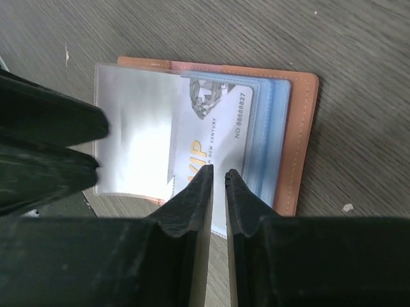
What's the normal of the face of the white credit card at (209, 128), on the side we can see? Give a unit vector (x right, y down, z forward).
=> x=-0.64, y=0.16, z=-0.75
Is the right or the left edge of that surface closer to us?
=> the right edge
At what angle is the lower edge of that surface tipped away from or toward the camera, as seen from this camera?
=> away from the camera by 7°
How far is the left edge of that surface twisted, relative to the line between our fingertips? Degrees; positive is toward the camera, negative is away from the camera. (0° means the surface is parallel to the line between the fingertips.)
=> -36
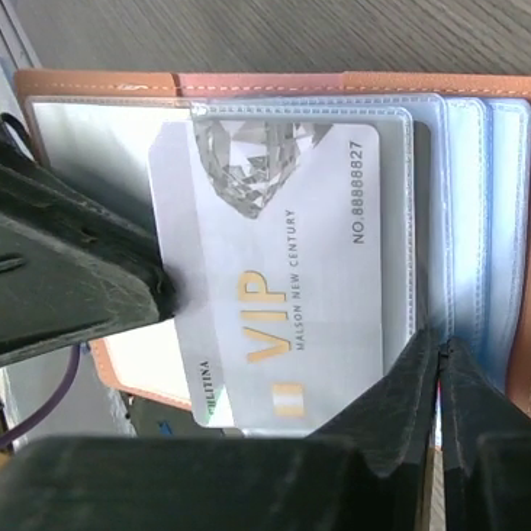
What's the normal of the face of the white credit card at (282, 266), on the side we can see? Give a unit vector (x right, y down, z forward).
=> x=-0.40, y=0.30, z=-0.86
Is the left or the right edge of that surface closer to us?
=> the right edge
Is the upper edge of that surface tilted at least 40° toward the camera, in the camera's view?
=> nope
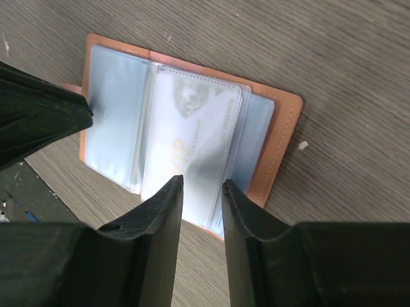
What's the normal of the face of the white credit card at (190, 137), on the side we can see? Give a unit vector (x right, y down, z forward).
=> x=-0.43, y=0.25, z=-0.87
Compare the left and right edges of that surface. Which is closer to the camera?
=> the right edge
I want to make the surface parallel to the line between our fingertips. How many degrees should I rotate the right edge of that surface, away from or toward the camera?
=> turn it away from the camera by 25°
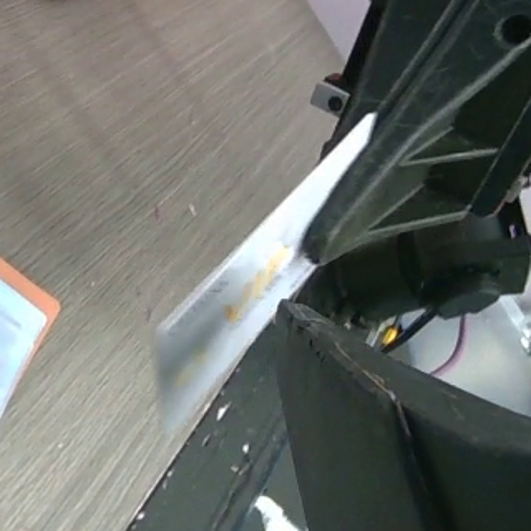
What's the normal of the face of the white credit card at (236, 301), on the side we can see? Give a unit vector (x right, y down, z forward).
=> x=0.81, y=0.35, z=-0.48
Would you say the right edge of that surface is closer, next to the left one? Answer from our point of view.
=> nope
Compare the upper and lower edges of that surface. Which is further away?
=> the lower edge
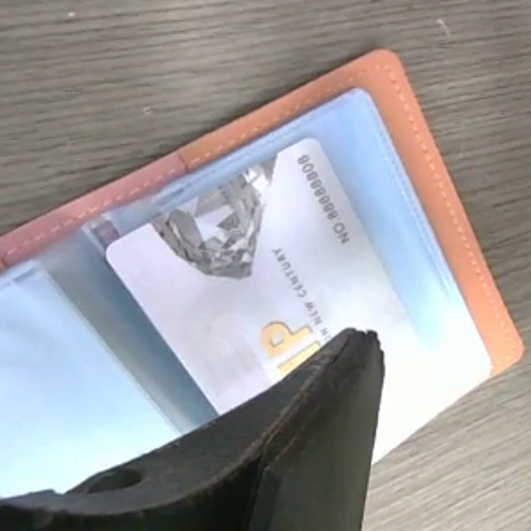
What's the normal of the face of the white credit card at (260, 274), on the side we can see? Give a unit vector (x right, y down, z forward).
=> x=0.23, y=0.23, z=-0.95
